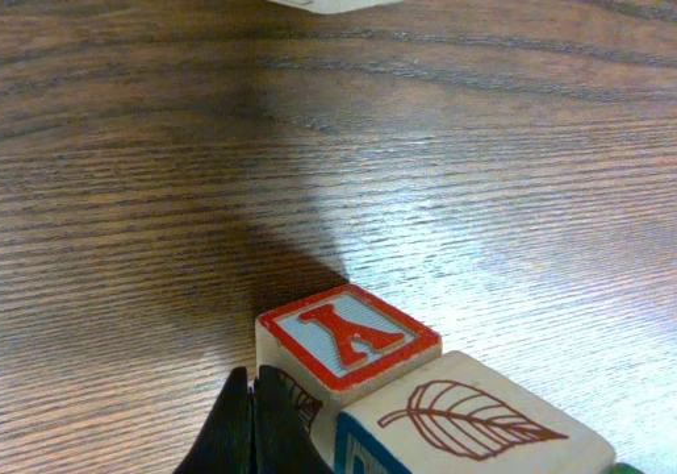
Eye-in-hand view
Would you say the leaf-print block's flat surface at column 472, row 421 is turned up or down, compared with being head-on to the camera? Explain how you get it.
Normal (right, down, forward): (0.04, -0.91, -0.41)
Result: Up
